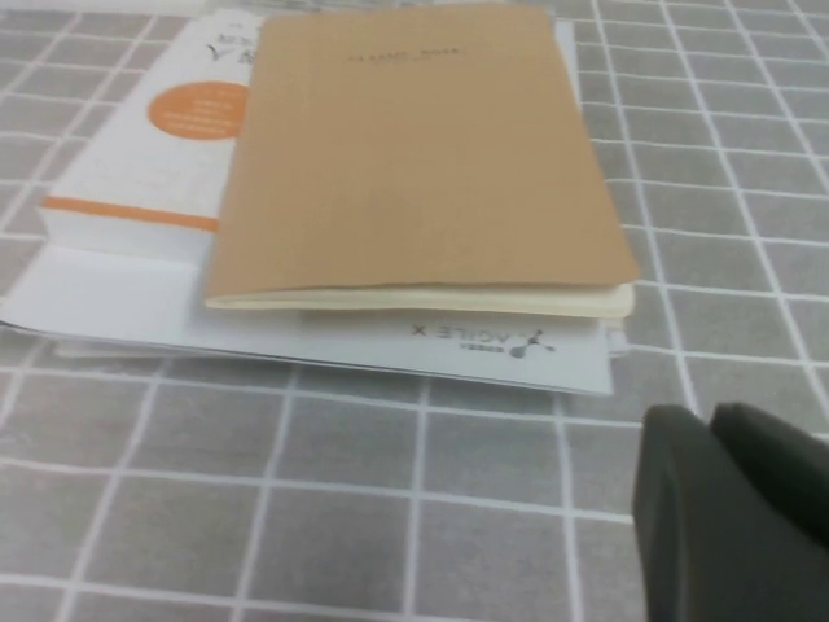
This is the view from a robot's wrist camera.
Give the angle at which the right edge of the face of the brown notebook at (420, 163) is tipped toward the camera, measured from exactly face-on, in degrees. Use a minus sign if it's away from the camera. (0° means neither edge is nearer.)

4

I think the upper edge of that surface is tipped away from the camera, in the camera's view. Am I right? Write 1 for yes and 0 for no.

1

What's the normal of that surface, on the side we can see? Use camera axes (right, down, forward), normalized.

[-0.04, -0.70, -0.71]

